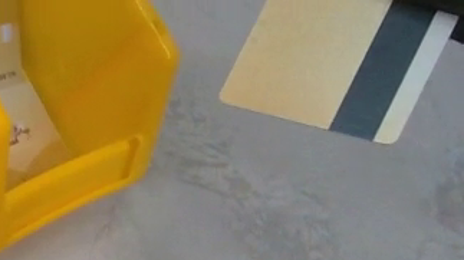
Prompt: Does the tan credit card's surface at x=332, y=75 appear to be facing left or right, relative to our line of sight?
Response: right

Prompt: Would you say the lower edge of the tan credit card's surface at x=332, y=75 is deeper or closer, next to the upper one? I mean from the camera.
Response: closer

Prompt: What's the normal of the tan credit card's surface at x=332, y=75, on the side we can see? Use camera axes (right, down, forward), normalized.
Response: [0.14, -0.46, -0.87]

